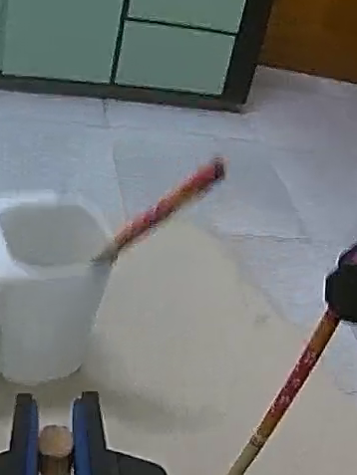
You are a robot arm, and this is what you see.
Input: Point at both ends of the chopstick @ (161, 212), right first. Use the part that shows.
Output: (226, 163) and (95, 260)
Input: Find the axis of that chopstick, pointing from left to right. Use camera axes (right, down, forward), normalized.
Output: [0.70, -0.48, -0.52]
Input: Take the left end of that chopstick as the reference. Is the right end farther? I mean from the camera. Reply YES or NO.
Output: NO
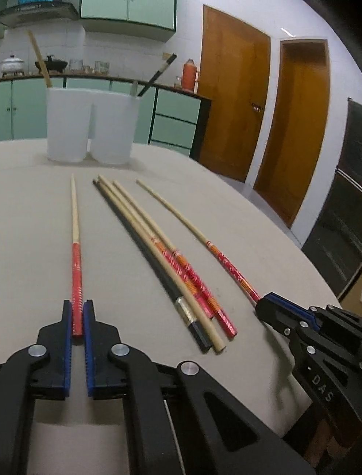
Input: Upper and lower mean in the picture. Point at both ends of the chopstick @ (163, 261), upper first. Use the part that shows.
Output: (96, 177) and (221, 350)
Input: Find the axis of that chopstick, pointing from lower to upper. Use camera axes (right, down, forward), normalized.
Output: [-0.56, -0.59, 0.58]
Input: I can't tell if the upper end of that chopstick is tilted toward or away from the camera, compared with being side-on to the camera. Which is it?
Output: away
